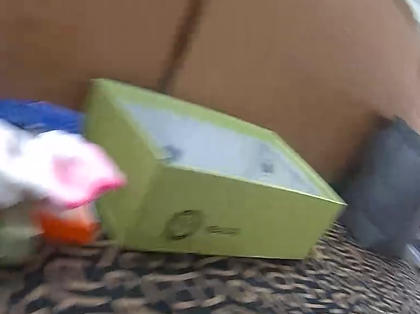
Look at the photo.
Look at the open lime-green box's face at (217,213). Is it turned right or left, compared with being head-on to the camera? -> Right
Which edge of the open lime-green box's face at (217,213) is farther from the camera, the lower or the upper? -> The lower edge
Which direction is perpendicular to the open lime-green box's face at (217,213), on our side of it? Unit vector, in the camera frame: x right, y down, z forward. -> [0.50, 0.50, -0.71]
